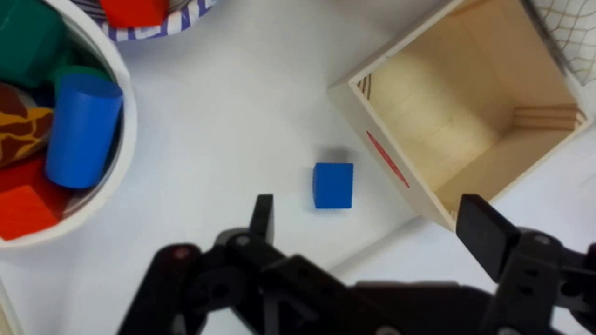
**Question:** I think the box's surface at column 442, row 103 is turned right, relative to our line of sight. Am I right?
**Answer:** Yes.

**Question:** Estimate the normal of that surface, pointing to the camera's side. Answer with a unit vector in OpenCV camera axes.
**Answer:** (0.12, 0.12, -0.98)

